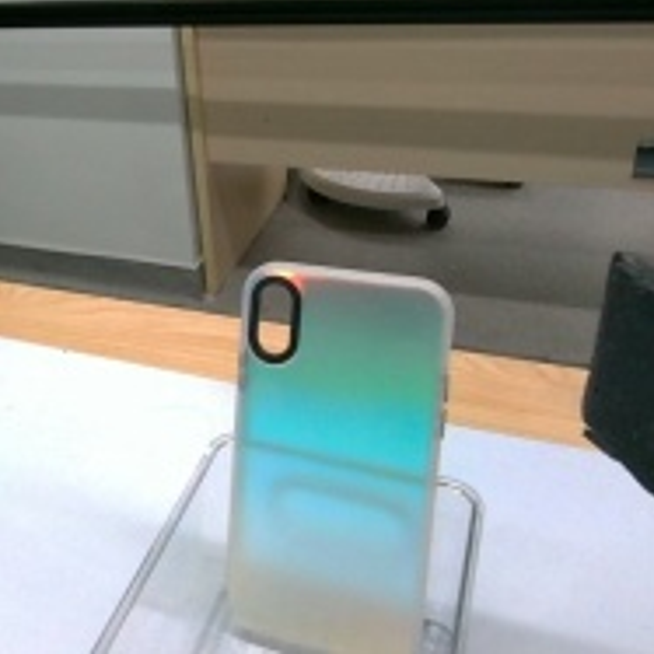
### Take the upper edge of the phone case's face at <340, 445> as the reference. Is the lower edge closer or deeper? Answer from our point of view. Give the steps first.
Normal (right, down, forward): (-0.22, 0.25, -0.94)
Result: deeper

